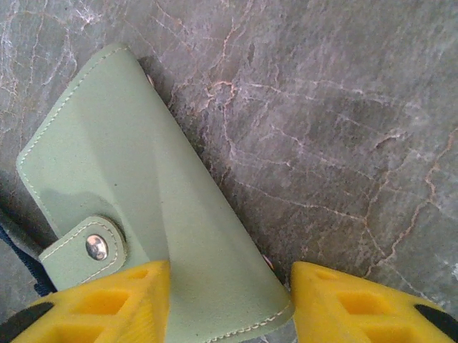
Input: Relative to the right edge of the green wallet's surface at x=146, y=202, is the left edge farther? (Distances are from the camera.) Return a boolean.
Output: True
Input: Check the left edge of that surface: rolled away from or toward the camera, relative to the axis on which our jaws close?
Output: Away from the camera
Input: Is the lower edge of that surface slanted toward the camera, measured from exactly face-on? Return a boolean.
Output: False
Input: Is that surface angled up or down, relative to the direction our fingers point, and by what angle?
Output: 19 degrees up
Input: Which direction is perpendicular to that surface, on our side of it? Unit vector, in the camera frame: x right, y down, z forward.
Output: [-0.38, 0.13, -0.92]
